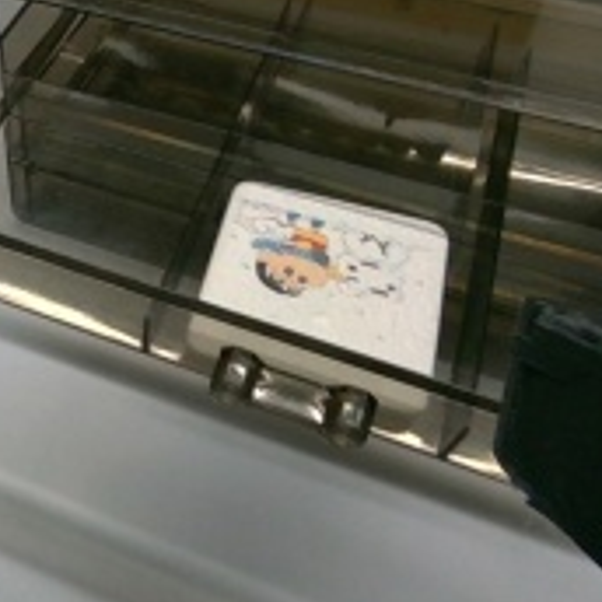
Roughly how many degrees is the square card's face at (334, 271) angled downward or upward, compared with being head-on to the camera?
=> 36 degrees up.
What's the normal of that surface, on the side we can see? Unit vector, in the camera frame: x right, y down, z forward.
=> [0.19, -0.54, -0.82]
